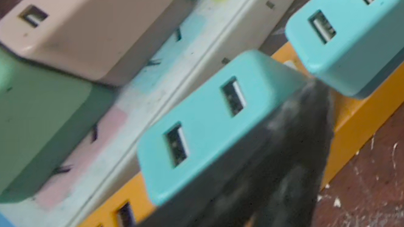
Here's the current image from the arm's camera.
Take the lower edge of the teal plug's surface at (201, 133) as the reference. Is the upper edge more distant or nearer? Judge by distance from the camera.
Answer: More distant
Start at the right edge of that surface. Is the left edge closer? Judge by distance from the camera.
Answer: No
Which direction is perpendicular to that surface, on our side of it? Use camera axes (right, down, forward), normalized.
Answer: x=-0.61, y=-0.23, z=-0.76
